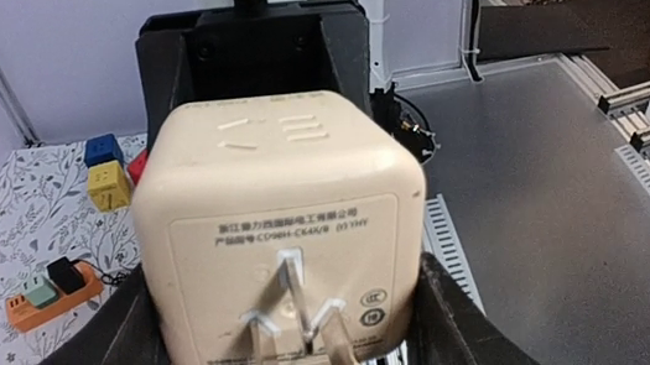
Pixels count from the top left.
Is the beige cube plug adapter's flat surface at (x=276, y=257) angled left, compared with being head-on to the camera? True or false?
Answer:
false
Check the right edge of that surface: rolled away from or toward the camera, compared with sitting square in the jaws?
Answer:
away from the camera
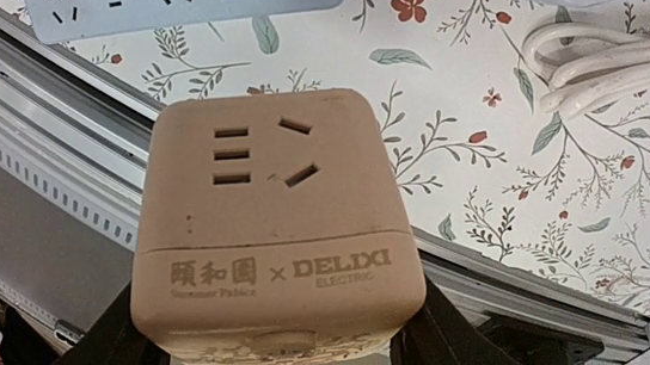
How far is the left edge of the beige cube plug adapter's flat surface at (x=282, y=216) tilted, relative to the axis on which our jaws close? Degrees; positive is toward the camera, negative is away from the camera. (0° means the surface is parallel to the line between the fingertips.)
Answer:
0
